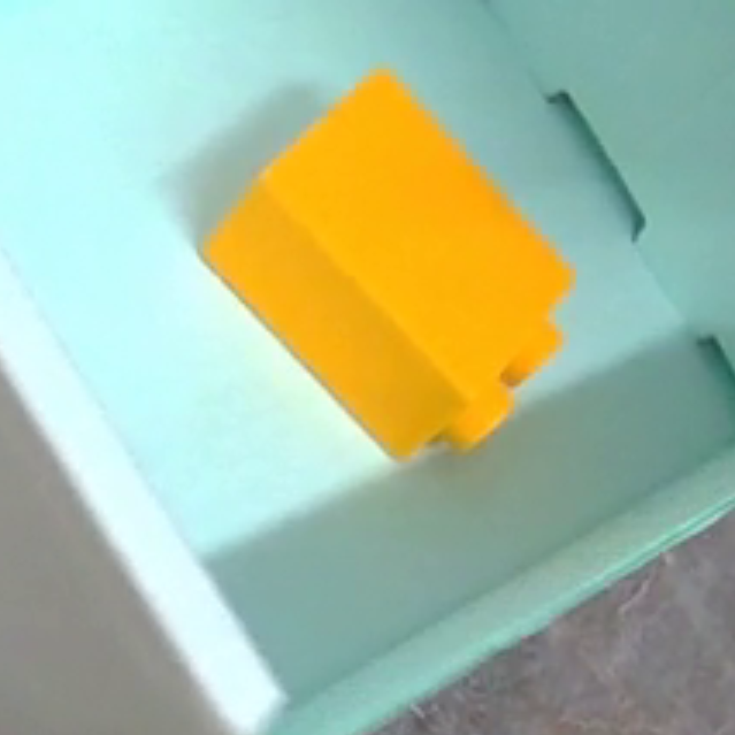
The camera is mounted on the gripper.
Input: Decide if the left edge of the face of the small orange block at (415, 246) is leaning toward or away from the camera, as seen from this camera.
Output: toward
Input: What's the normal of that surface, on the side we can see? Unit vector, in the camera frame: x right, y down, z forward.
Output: [0.51, -0.47, -0.72]
